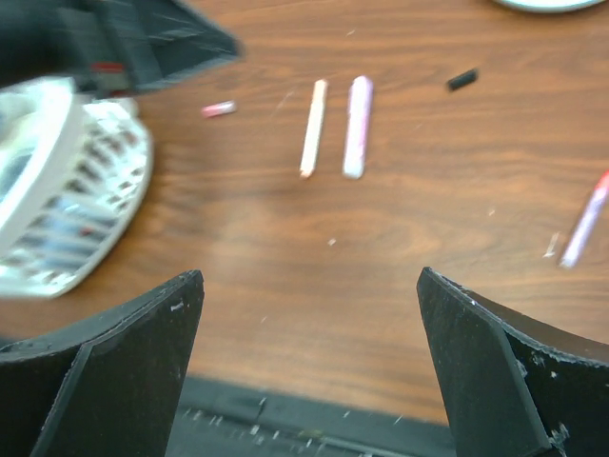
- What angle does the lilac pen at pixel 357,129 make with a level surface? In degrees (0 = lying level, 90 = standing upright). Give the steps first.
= Ends: upper 363,76; lower 352,178
Axis, lower to upper (right, down, forward): (0.13, -0.97, 0.23)
Up: (-0.26, -0.26, -0.93)
Result: 1°
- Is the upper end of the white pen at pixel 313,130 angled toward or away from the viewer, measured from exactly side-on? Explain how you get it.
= Ends: upper 322,79; lower 306,178
Axis, lower to upper (right, down, forward): (0.15, -0.96, 0.22)
Result: Away from the viewer
